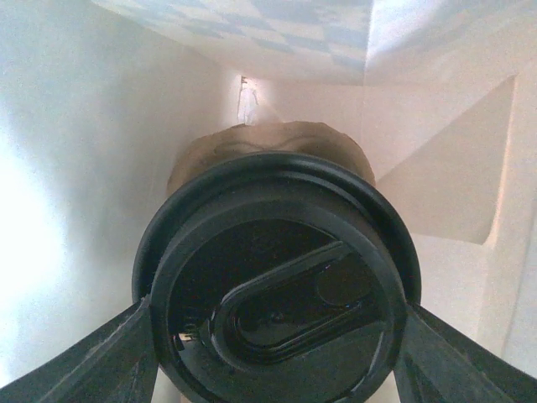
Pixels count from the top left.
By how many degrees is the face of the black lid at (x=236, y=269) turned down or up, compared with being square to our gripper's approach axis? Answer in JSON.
{"direction": "up", "degrees": 19}
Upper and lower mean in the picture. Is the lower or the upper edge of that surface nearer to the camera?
the upper edge
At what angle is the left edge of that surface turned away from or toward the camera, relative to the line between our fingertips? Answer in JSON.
{"direction": "none", "degrees": 0}
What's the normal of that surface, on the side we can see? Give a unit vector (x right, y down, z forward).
[-0.02, 0.12, -0.99]
